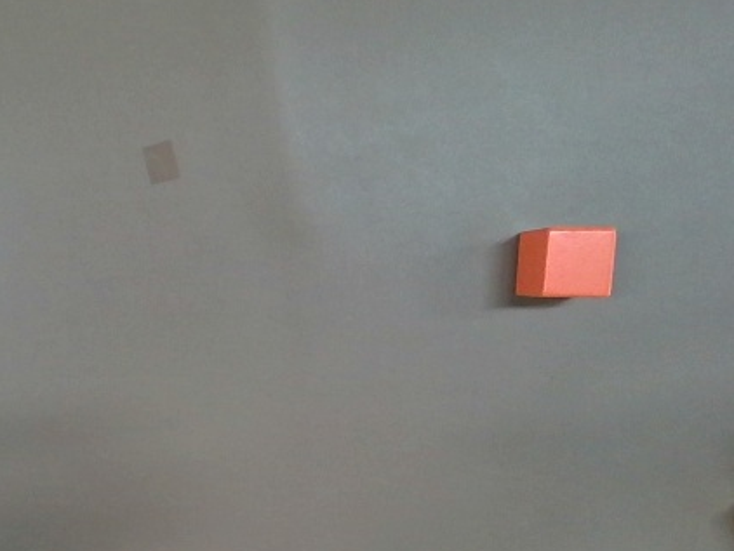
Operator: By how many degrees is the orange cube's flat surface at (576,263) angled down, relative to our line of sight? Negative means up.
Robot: -4
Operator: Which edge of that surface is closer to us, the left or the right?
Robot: Left.
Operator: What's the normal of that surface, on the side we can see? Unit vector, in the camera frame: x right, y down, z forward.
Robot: x=0.21, y=-0.06, z=-0.98
